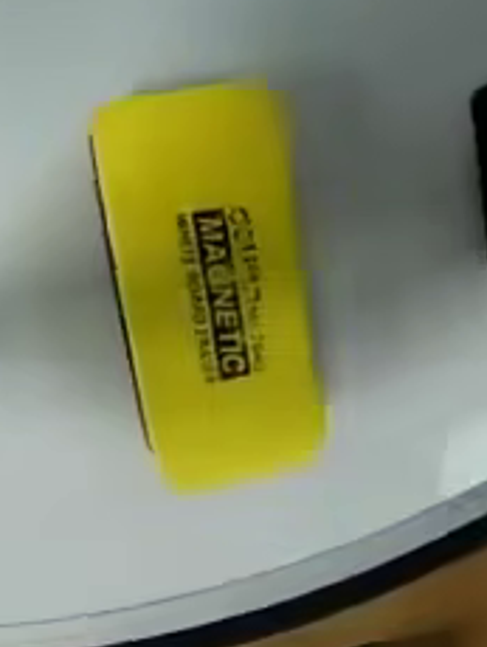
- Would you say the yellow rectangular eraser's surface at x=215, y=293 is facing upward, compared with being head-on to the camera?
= no
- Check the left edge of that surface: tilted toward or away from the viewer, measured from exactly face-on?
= toward
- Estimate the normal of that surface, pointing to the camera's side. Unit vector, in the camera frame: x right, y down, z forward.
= x=0.25, y=0.21, z=-0.95
